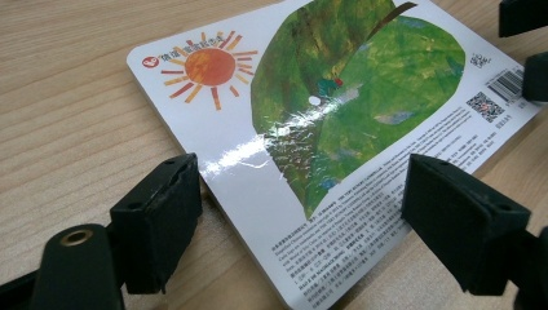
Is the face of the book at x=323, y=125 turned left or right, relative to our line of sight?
Right.
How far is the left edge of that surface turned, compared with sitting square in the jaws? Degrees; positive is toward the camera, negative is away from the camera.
8
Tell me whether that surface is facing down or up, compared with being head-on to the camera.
Up.
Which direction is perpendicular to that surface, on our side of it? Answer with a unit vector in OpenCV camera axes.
[0.13, -0.45, -0.88]
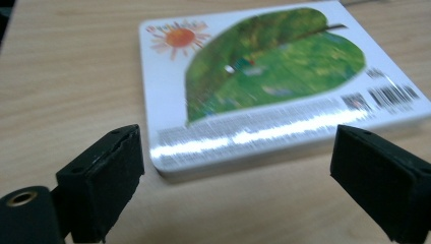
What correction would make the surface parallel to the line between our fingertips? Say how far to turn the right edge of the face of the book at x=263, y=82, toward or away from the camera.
Turn it toward the camera by 2°.
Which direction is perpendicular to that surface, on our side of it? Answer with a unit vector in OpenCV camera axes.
[0.03, -0.49, -0.87]
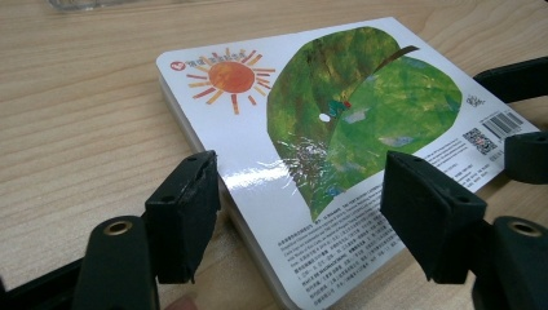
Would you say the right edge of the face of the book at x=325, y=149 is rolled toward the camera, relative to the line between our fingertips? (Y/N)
N
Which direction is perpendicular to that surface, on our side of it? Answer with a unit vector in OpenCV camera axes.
[0.16, -0.54, -0.83]
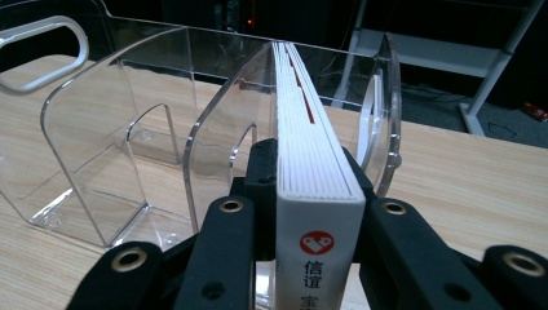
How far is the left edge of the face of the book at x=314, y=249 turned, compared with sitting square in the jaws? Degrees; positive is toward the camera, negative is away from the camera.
0
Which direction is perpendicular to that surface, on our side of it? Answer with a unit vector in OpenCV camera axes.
[0.01, 0.48, -0.88]
